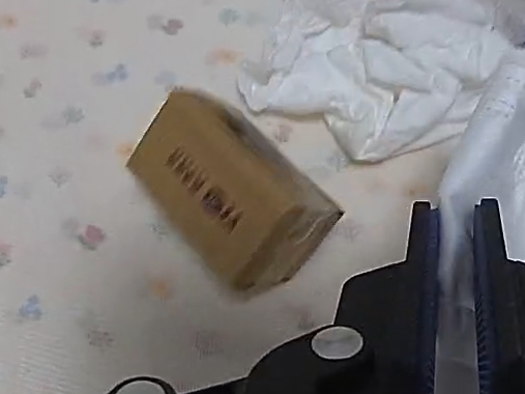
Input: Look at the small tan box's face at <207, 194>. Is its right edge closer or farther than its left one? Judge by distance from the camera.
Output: Closer.
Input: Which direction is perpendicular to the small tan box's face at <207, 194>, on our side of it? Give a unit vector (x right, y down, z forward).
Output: [-0.57, 0.09, -0.81]
